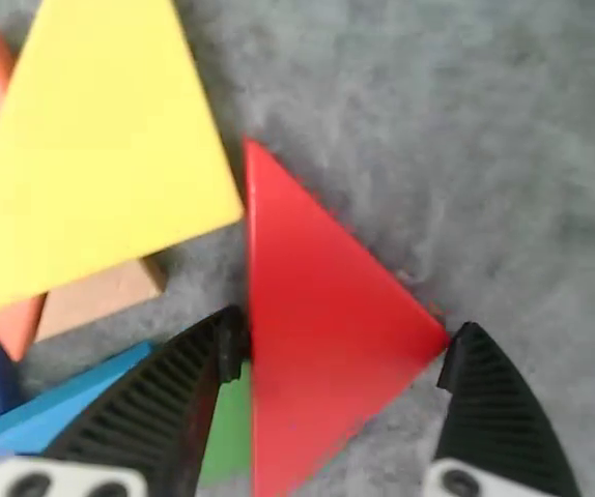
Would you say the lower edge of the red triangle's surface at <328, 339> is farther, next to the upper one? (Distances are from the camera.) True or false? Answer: True
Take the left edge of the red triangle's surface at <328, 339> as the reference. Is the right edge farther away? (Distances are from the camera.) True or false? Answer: True
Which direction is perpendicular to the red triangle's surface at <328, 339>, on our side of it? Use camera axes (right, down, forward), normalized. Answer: (0.13, 0.35, -0.93)
